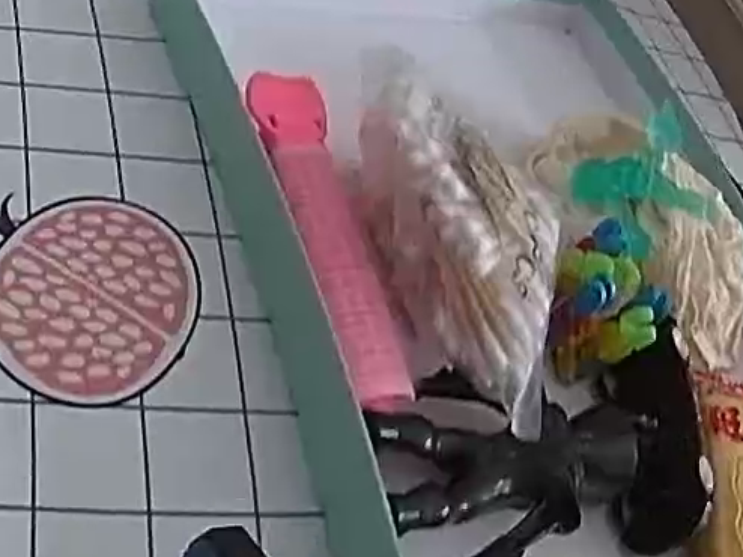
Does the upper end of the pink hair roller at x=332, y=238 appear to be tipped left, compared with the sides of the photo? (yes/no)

yes

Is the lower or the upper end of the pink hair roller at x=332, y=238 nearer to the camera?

the lower end

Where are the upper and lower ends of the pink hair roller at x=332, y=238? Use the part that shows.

x=266, y=67 and x=386, y=413

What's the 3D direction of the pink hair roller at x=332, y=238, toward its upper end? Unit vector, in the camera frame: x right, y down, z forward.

x=-0.30, y=-0.83, z=0.46

